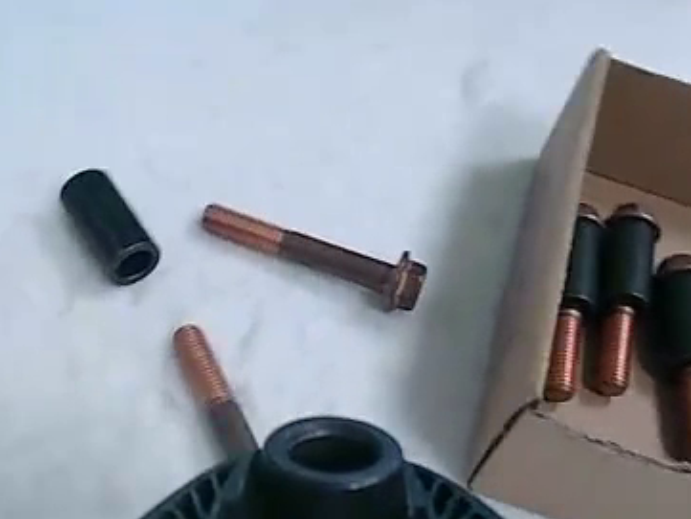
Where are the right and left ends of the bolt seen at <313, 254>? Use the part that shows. <420, 290> and <203, 216>
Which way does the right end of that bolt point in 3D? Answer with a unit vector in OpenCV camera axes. [0.93, 0.32, -0.18]
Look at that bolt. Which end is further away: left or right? Left
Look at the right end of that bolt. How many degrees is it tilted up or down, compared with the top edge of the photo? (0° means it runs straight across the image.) 19 degrees down
